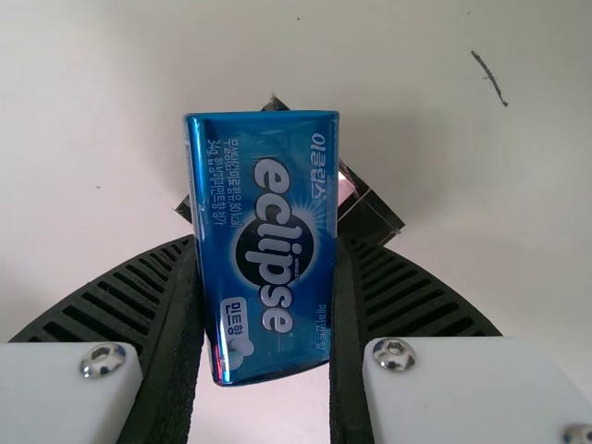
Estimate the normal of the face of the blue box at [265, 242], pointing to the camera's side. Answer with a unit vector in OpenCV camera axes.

(0.19, 0.23, -0.95)

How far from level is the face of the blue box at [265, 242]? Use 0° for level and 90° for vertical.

15°

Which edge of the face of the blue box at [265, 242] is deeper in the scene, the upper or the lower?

The lower edge

